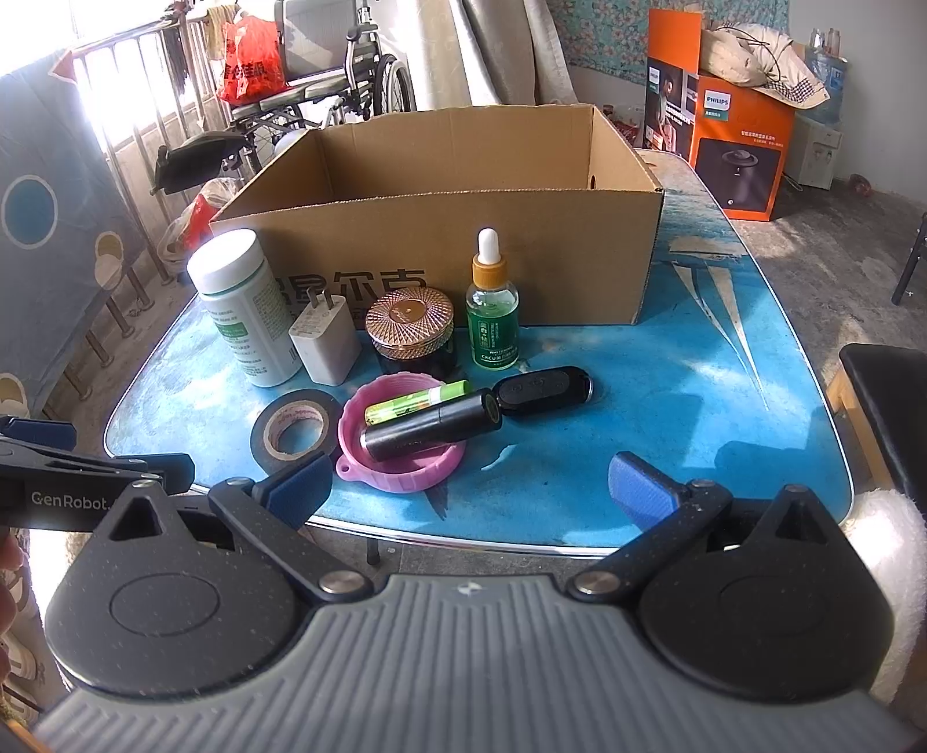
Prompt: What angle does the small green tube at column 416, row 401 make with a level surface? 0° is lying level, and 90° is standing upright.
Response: 22 deg.

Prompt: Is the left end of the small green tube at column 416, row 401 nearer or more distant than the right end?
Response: More distant.

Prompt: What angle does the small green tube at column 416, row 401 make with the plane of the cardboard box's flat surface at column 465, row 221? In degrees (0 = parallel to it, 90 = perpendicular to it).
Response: 4 deg.

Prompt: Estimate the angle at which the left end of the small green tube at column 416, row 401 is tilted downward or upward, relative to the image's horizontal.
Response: Down by 18 deg.

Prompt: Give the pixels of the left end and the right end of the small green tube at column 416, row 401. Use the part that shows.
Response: column 364, row 418 and column 469, row 384

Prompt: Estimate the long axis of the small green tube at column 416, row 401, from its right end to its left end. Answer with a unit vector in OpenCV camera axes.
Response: [-0.89, 0.30, 0.35]

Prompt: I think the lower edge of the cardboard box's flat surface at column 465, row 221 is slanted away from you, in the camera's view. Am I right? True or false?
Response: True.

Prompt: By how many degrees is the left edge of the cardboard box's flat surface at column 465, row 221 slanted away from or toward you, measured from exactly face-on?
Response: Away by 4 deg.

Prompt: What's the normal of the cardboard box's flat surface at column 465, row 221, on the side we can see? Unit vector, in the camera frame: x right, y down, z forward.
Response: [-0.06, 0.78, -0.63]

